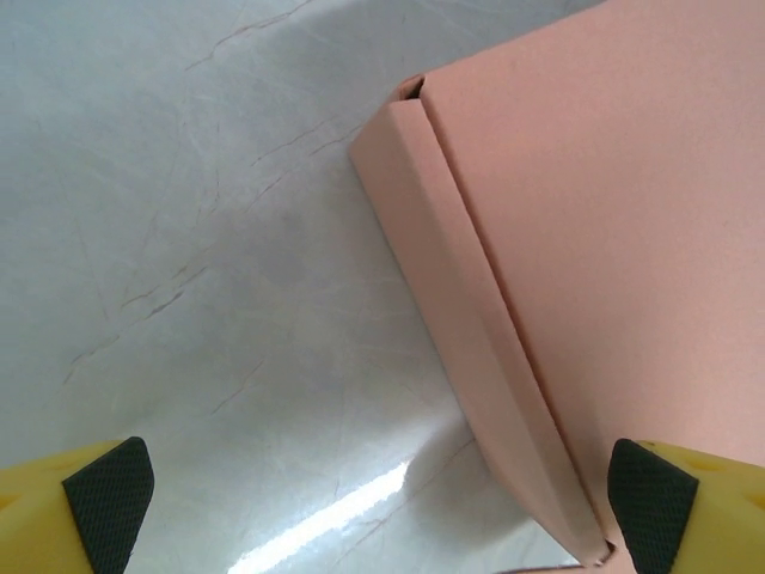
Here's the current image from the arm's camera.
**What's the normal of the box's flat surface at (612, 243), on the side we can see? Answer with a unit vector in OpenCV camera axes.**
x=0.23, y=0.04, z=-0.97

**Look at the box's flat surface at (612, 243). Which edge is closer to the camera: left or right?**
Left

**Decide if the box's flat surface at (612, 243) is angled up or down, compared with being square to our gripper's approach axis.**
Up

